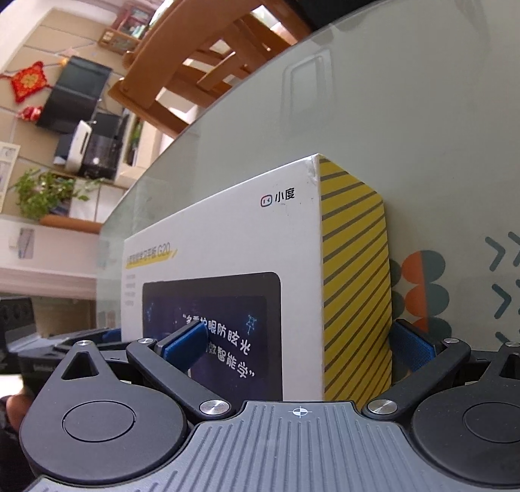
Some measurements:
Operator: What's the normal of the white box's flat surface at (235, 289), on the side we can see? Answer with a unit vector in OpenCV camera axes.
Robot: (-0.69, -0.13, -0.71)
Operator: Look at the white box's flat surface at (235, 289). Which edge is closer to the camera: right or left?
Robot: Right
